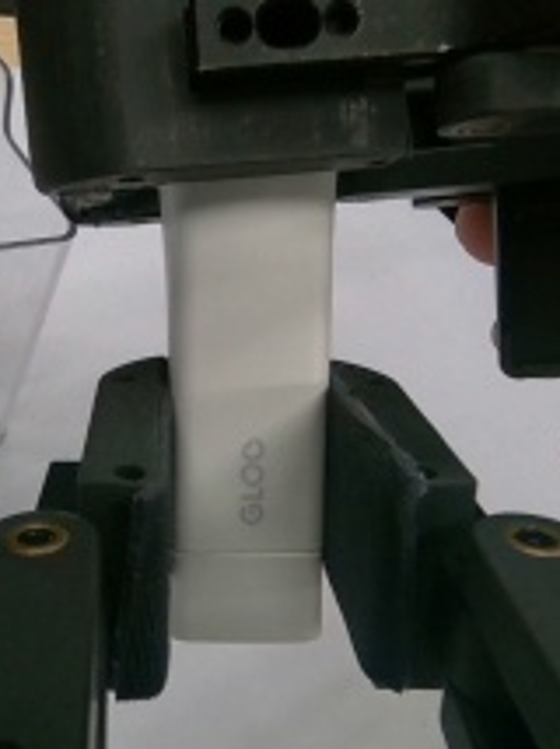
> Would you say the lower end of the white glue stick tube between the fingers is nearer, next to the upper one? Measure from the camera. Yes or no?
No
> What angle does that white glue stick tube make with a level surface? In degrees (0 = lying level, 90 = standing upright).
50 degrees
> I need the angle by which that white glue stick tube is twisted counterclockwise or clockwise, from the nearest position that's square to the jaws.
0 degrees
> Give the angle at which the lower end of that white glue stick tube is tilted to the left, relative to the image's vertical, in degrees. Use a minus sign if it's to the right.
1
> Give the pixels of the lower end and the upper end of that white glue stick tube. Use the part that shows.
246,639 and 254,175
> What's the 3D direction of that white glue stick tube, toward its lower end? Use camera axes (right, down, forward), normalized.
(-0.02, 0.98, 0.18)
